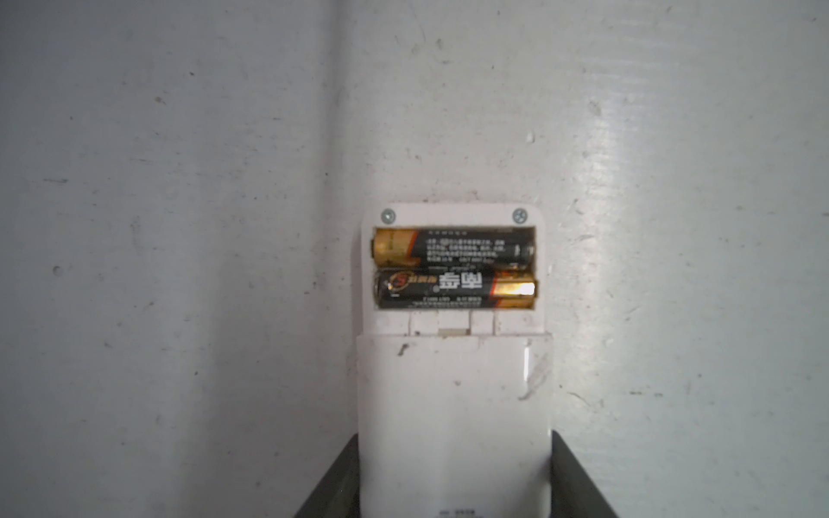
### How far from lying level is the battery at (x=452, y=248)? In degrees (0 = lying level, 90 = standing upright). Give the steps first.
Ends: right (x=534, y=247); left (x=371, y=248)
Axis, left to right (right, down, forward): (1.00, -0.02, 0.05)
Up: (-0.14, -0.04, -0.99)
Result: 11 degrees

